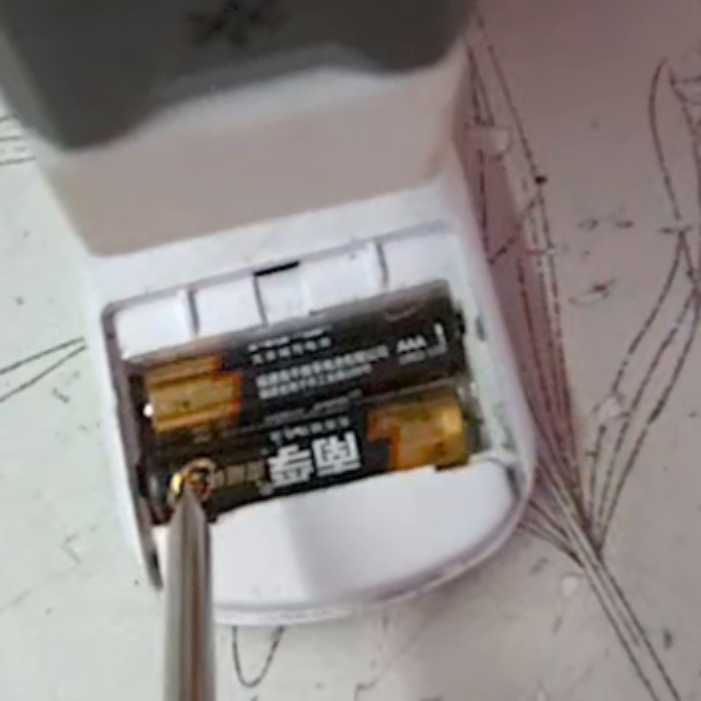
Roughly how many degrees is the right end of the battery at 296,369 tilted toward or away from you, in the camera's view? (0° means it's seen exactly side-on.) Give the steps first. Ends: right 463,325; left 132,413
Axis, left to right (right, down, forward): [0.97, -0.24, 0.08]
Result: 2° away
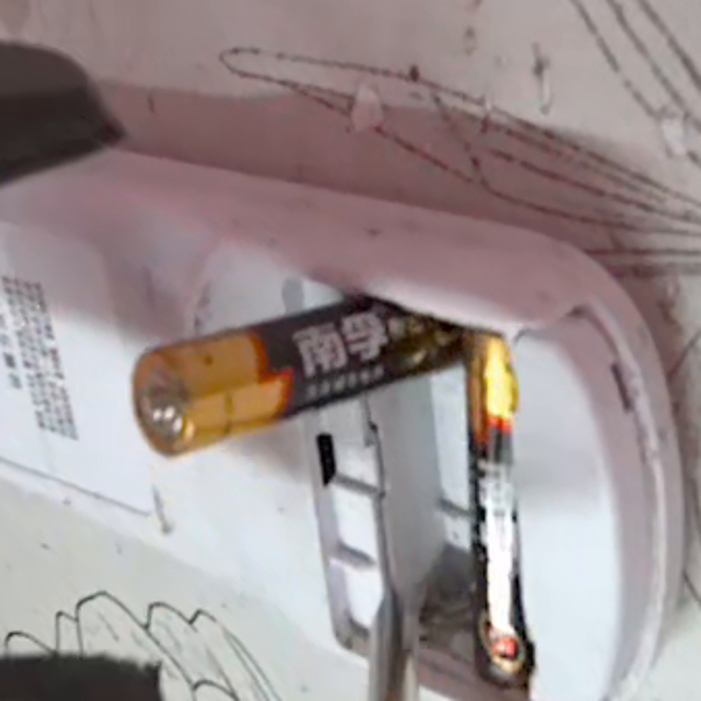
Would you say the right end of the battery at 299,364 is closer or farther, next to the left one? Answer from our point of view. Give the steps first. Ends: right 462,322; left 133,406
Axis, left to right (right, down, forward): [0.79, -0.19, 0.59]
Result: farther
